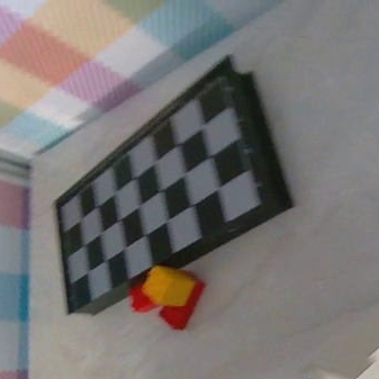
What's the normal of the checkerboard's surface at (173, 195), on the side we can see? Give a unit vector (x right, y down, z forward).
(-0.69, -0.24, -0.69)
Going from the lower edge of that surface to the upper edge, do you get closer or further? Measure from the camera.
further
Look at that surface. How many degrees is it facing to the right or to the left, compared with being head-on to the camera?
47 deg left
